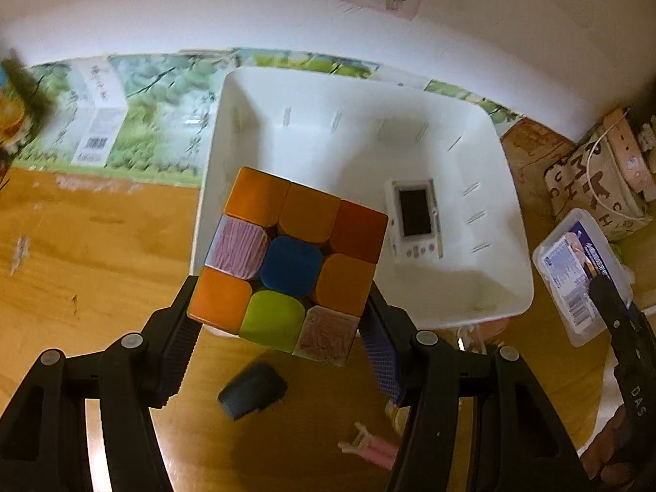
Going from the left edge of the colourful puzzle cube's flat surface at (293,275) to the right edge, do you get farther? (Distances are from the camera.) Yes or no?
Yes.
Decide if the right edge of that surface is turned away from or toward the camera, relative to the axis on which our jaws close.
Away.
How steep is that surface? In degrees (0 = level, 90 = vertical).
13 deg.
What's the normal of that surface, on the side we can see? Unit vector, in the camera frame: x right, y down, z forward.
(0.33, -0.07, -0.94)
